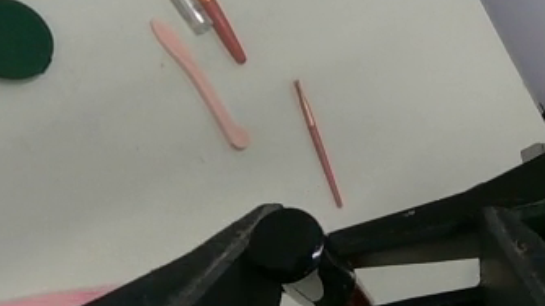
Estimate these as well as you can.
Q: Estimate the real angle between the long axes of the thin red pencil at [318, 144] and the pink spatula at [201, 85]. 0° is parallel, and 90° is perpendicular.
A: 17 deg
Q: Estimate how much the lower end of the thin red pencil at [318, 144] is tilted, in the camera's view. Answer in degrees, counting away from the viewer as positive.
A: -6
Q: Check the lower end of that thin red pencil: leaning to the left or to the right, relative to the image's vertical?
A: Right
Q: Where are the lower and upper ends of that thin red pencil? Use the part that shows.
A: [340, 208] and [296, 80]
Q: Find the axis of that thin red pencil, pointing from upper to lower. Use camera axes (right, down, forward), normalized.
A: [0.32, 0.94, -0.11]
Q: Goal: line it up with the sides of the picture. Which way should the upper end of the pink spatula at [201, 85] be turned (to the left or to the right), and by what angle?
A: Turn it 34 deg right
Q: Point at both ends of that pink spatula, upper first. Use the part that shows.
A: [156, 18] and [244, 149]
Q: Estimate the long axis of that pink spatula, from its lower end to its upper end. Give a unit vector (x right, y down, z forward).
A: [-0.55, -0.83, -0.04]
